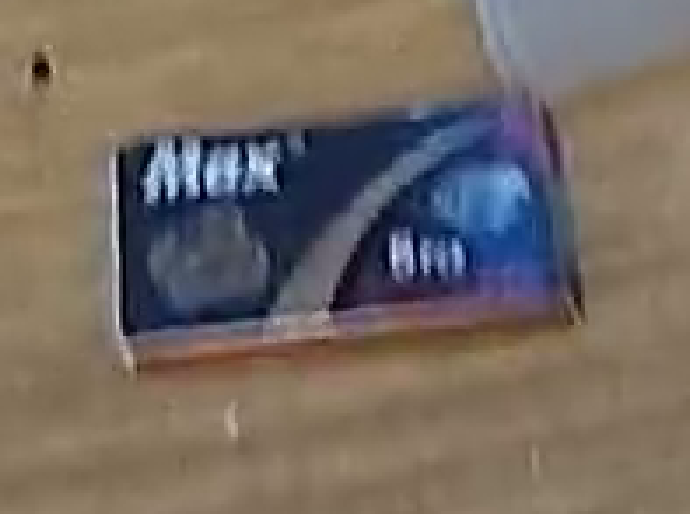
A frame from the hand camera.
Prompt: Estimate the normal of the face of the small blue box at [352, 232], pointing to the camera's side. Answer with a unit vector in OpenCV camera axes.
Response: (-0.13, -0.47, -0.87)

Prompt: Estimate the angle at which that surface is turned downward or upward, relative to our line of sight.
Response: Upward by 29°

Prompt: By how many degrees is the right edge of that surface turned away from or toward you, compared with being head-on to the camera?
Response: Toward me by 8°

